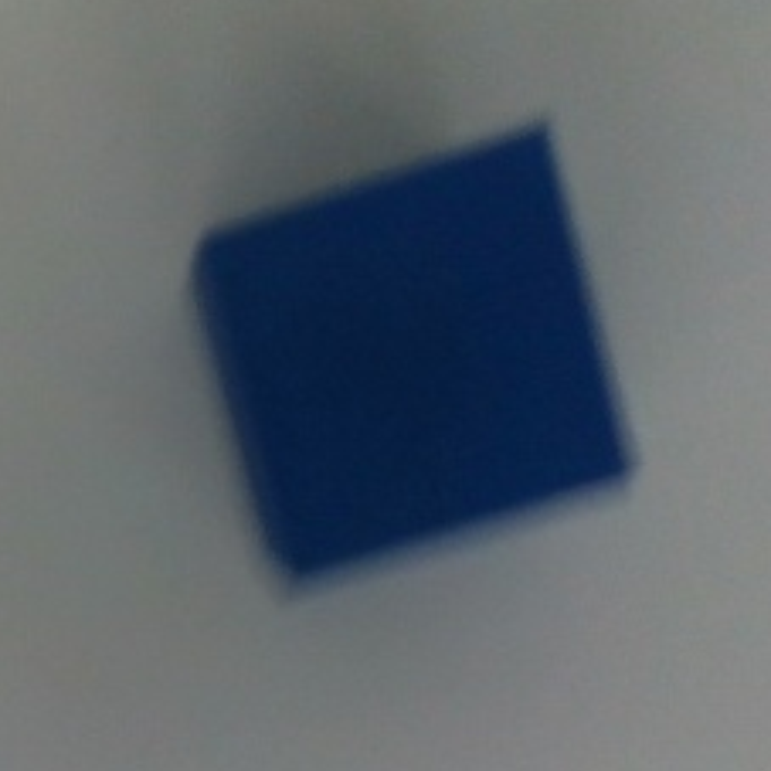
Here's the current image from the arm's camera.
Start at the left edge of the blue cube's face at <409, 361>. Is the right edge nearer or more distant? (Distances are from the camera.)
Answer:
More distant
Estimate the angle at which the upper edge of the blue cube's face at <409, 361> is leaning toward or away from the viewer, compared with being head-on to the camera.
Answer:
3° away from the viewer
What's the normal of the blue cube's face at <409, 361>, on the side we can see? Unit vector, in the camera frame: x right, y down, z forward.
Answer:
(0.16, -0.04, -0.99)
